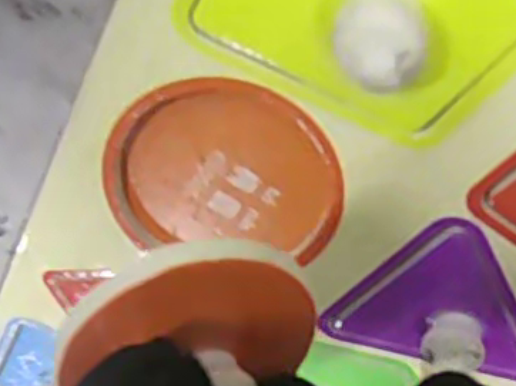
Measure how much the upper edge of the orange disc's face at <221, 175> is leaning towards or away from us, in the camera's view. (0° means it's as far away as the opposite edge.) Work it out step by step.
Normal (right, down, forward): (-0.28, 0.66, -0.69)
Result: towards by 43 degrees
